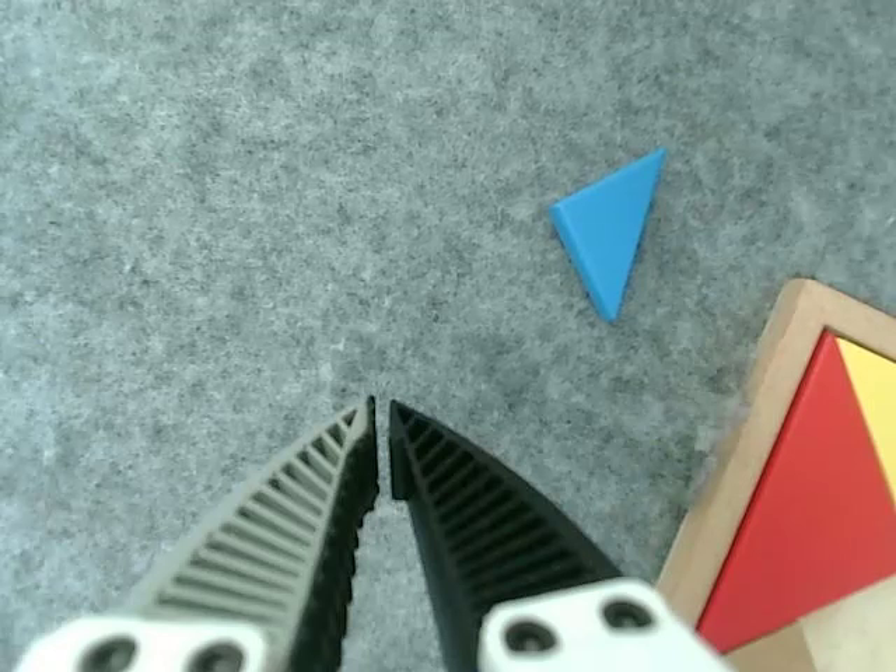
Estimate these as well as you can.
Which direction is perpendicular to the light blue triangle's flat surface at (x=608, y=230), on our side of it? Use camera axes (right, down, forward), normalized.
x=0.12, y=-0.03, z=-0.99
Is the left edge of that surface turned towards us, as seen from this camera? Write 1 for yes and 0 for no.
1
